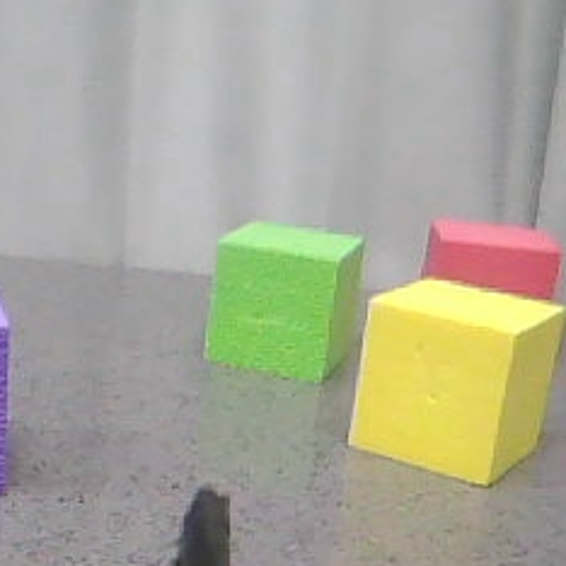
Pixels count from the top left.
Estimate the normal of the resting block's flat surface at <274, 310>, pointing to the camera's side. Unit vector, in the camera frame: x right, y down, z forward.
x=-0.26, y=0.20, z=-0.95
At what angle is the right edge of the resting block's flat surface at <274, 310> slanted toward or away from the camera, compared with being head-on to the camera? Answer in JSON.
{"direction": "toward", "degrees": 16}
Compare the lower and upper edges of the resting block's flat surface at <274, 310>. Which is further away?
Lower.
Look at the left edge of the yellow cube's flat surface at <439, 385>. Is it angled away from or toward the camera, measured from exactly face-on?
Away.
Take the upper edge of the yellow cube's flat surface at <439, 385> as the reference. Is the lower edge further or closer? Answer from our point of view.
Further.
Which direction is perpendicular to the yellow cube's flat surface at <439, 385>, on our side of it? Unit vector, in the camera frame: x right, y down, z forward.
x=-0.48, y=0.15, z=-0.86
